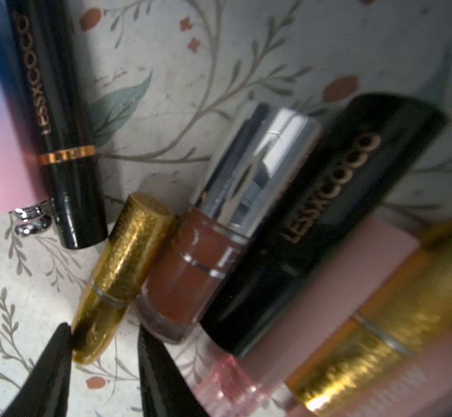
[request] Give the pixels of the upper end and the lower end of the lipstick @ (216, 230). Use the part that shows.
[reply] (286, 108) and (155, 336)
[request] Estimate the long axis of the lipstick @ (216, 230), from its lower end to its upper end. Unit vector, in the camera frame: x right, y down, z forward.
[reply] x=0.48, y=-0.87, z=-0.09
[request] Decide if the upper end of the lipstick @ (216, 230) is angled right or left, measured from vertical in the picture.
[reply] Right.
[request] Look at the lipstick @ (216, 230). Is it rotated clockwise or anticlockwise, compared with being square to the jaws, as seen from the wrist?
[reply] Clockwise.
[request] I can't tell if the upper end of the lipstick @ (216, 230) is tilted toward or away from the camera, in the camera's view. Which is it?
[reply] Toward.
